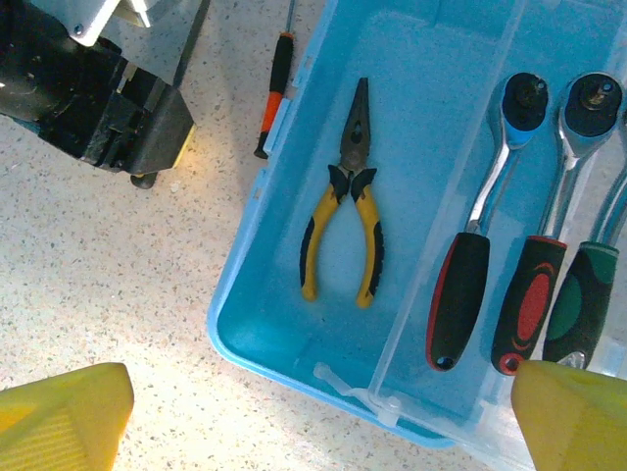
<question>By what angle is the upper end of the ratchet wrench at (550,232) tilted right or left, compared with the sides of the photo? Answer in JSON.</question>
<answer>{"direction": "right", "degrees": 18}</answer>
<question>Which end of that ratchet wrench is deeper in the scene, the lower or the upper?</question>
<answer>the upper end</answer>
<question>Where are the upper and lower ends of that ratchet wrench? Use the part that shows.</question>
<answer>(601,73) and (505,374)</answer>
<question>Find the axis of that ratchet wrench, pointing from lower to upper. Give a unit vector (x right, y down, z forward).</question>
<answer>(0.34, -0.94, 0.07)</answer>
